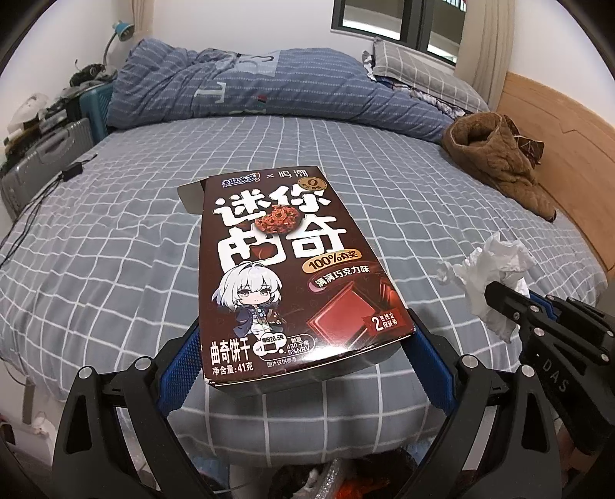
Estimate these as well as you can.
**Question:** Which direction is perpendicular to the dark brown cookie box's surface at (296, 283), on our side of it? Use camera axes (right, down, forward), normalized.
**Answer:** x=0.05, y=-0.68, z=-0.74

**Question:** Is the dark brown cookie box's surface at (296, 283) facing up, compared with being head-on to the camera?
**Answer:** Yes

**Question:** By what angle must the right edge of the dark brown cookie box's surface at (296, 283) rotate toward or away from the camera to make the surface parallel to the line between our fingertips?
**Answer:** Turn it toward the camera by 2 degrees

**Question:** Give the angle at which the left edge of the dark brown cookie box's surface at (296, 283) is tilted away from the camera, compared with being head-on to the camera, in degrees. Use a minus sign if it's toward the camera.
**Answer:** -1

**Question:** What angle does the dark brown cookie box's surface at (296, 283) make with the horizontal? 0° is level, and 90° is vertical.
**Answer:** 6 degrees

